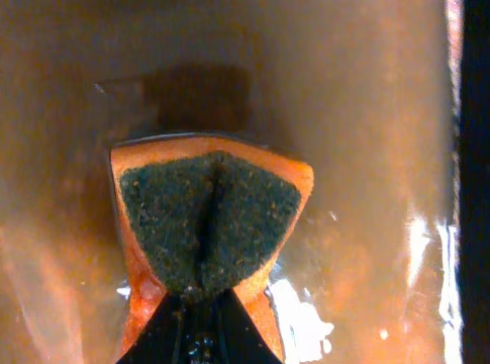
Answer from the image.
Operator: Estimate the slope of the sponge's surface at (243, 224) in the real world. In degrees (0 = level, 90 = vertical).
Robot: 9 degrees
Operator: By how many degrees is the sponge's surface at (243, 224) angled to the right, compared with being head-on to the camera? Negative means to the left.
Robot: 7
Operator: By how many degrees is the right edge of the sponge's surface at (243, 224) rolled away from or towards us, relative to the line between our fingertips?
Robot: 0 degrees
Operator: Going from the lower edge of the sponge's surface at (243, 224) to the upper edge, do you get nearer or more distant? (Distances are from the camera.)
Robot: nearer
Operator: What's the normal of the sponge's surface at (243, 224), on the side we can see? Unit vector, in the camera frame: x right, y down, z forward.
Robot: x=0.13, y=0.07, z=-0.99
